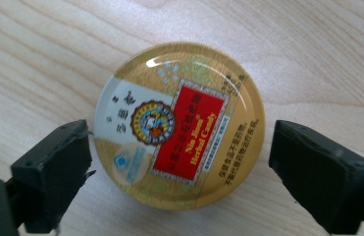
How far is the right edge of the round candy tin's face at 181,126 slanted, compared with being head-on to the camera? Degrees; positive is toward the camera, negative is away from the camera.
-8
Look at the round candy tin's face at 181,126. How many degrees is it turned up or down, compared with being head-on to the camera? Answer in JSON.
{"direction": "down", "degrees": 13}
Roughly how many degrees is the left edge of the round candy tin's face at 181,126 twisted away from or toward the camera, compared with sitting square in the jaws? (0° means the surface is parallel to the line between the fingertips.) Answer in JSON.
{"direction": "toward", "degrees": 2}
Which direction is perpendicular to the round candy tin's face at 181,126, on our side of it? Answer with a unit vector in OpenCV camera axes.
[0.14, 0.18, -0.97]
